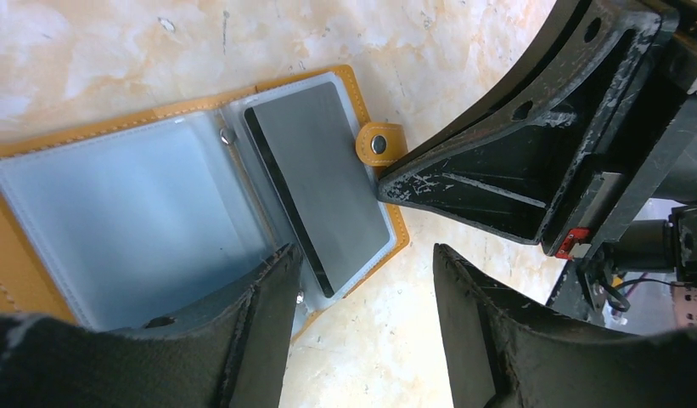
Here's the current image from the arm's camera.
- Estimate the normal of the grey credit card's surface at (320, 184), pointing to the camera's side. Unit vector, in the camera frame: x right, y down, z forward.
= x=0.69, y=-0.10, z=-0.71
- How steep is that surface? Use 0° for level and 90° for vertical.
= 5°
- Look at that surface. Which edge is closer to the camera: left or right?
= The left edge
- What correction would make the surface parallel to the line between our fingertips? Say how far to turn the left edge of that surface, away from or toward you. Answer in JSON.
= {"turn": "away", "degrees": 47}
